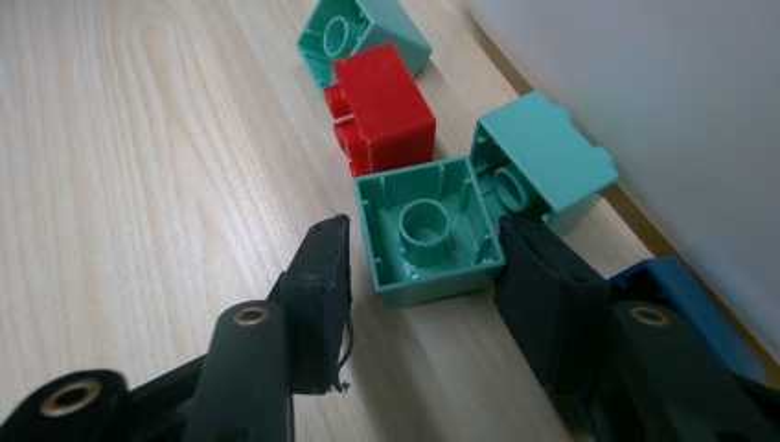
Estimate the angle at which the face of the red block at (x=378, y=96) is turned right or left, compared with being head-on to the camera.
7° left
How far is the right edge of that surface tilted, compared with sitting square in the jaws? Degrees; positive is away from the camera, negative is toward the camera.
-5
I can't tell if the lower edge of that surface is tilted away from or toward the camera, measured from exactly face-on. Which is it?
Toward the camera
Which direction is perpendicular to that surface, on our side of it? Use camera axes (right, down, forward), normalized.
(-0.07, -0.40, -0.91)
